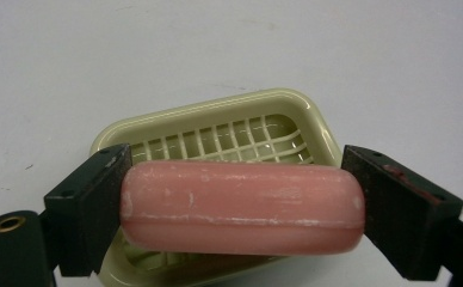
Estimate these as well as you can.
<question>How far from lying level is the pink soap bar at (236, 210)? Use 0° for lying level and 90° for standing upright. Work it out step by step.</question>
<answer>Ends: left (120, 199); right (365, 222)
Axis, right to left (right, down, forward): [-1.00, -0.08, -0.05]
Up: [0.08, -0.47, -0.88]
Result: 0 degrees</answer>
